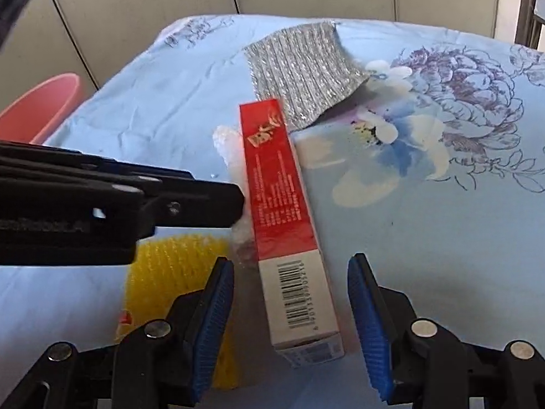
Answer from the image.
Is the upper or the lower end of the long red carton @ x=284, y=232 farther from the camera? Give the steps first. Ends: lower x=308, y=365; upper x=261, y=98
Axis, upper to lower (right, down, forward): [0.12, 0.77, -0.63]
Result: the upper end
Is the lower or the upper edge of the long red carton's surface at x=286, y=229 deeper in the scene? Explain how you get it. Normal (right, down, forward): [-0.20, -0.60, -0.78]
Result: the upper edge
